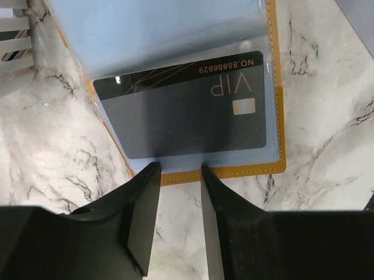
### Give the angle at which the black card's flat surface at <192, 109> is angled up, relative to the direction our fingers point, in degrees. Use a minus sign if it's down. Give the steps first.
Normal (right, down, forward): (-0.12, 0.49, -0.86)
Fingers: (0.00, -0.76, 0.65)
Result: 20

